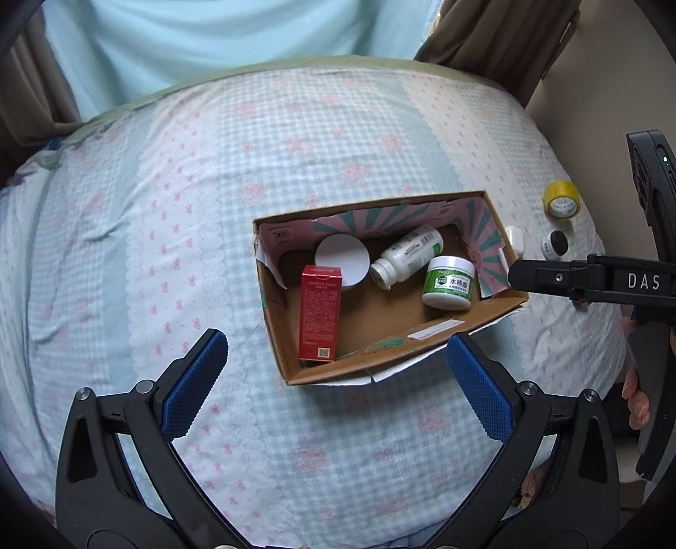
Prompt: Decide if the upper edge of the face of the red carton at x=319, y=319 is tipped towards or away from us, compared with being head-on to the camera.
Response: towards us

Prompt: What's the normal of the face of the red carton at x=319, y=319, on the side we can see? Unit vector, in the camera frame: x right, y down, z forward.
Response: [0.05, 0.26, -0.97]

